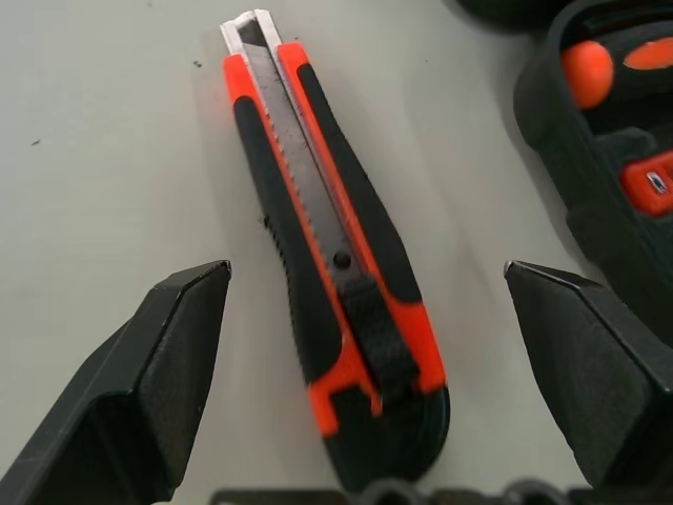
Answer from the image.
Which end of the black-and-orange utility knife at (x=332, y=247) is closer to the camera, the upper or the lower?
Lower.
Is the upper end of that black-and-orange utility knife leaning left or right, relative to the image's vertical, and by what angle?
19 degrees left.
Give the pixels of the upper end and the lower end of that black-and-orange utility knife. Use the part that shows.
(x=251, y=11) and (x=412, y=479)
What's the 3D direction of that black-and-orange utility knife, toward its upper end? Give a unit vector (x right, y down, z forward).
(-0.31, -0.91, 0.28)
